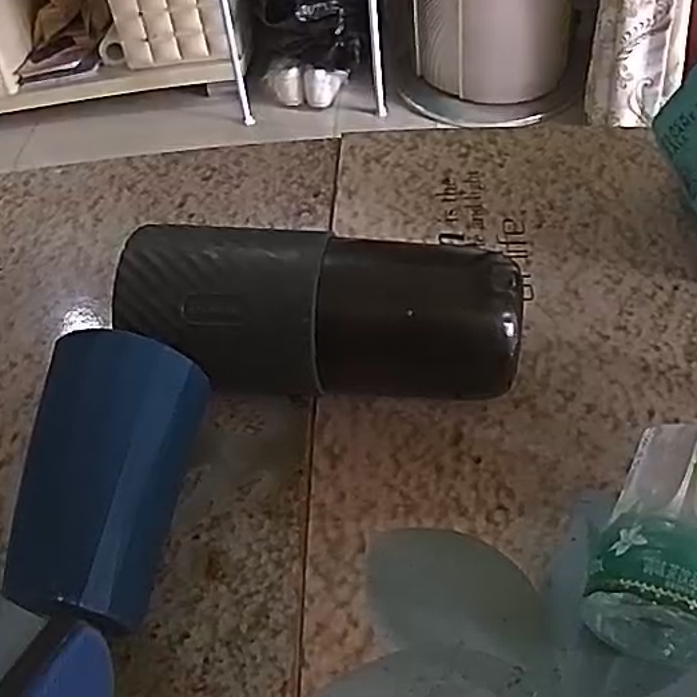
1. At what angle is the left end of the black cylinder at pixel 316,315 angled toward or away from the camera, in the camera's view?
away by 7°
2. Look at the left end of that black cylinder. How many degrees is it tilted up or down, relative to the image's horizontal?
up by 8°
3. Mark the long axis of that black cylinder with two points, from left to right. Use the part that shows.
113,288 and 520,344
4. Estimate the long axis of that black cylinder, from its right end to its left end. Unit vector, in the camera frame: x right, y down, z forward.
x=-0.99, y=-0.14, z=0.06
